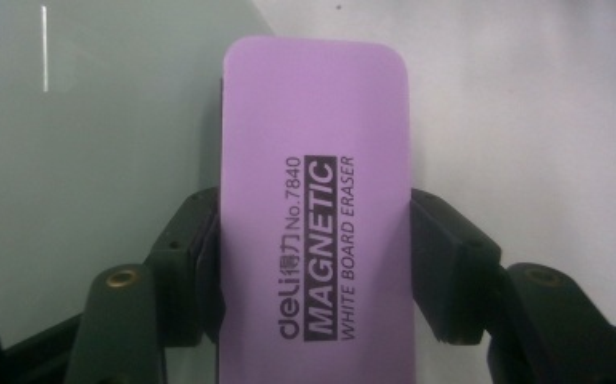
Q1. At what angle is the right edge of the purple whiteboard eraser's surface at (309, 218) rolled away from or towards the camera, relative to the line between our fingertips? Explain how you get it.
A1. Normal (right, down, forward): (0.16, -0.09, -0.98)
Line between the fingertips: (1.00, 0.00, 0.09)
Result: 4 deg away from the camera

